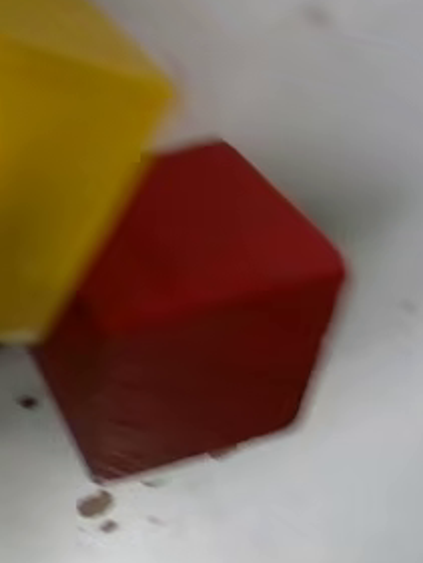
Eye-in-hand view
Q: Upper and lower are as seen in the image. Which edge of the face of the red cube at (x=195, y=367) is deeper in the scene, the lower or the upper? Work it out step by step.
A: Normal (right, down, forward): [0.48, 0.60, -0.64]
Result: The lower edge.
